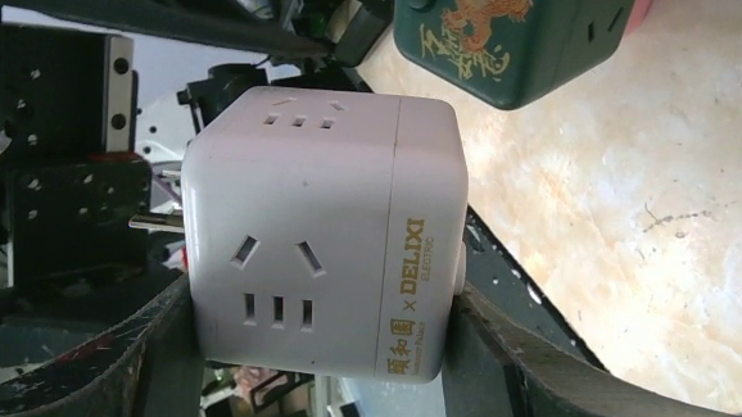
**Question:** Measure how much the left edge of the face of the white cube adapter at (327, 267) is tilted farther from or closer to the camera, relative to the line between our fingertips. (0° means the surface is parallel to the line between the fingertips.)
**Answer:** 6° farther

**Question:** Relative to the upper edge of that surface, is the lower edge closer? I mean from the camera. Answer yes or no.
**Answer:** no

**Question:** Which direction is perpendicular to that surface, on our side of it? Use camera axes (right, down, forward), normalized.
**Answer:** (-0.05, 0.38, -0.92)

